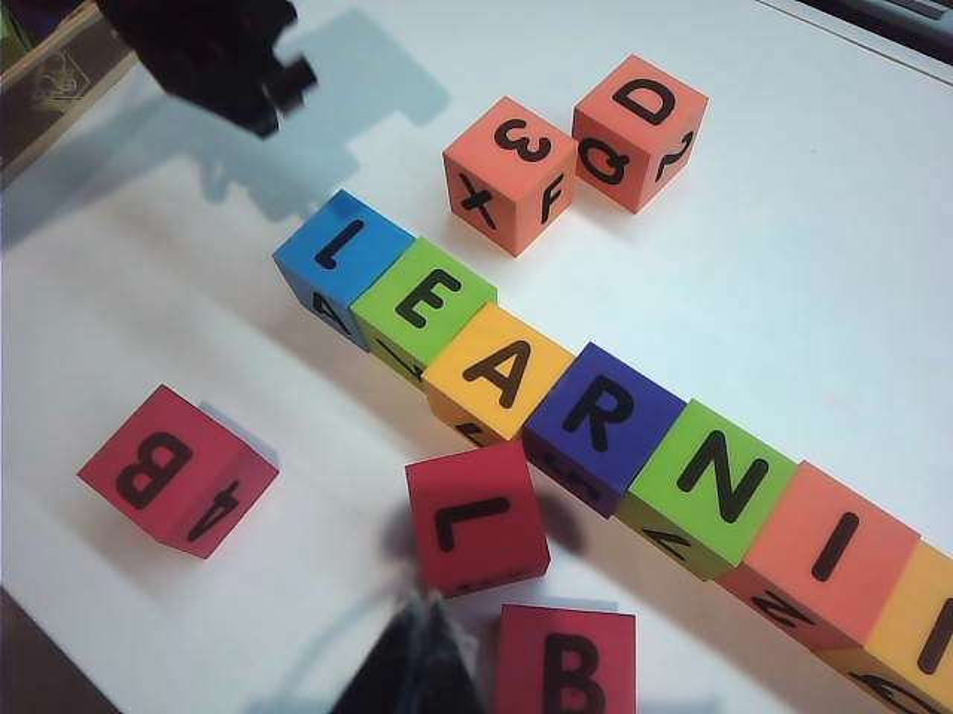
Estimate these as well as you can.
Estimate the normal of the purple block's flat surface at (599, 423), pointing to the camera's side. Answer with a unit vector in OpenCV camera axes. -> [-0.06, -0.41, -0.91]
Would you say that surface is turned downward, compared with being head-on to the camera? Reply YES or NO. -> NO
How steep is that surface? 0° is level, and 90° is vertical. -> 1 deg
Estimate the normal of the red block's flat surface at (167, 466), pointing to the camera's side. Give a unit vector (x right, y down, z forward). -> [-0.03, -0.40, -0.92]
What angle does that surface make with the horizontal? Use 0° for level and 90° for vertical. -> 1 deg
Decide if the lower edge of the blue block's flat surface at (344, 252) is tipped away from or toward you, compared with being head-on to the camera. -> toward
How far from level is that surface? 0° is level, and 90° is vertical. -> 0 deg
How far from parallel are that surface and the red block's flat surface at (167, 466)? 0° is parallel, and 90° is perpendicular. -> 2 deg
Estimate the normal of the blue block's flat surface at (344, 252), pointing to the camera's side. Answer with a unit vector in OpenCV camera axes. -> [-0.05, -0.42, -0.91]
